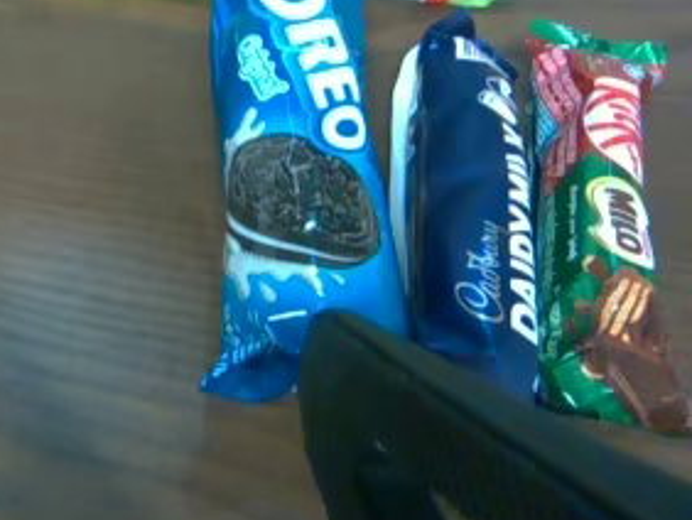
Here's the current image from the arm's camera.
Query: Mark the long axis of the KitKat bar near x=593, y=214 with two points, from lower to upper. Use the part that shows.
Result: x=602, y=419 and x=585, y=20
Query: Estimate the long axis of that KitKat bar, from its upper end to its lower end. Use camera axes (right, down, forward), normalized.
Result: [-0.16, 0.83, -0.54]
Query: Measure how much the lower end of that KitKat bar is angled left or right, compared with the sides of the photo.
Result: right by 3 deg
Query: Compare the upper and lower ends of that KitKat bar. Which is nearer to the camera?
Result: lower
